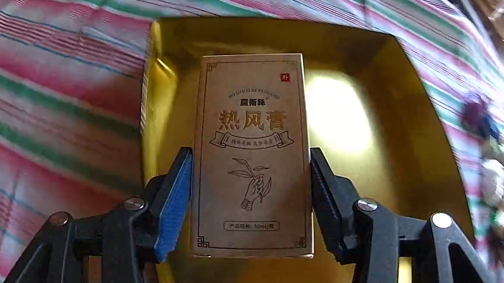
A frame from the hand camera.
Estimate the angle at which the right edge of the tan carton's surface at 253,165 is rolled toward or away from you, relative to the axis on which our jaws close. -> Toward by 3°.
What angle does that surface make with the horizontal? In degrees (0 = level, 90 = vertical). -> 16°.
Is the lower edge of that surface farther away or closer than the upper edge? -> Closer.
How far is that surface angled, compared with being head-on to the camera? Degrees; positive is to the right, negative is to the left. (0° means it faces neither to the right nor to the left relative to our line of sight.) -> -1
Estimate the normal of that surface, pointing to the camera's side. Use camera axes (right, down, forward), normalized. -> (-0.03, -0.28, -0.96)
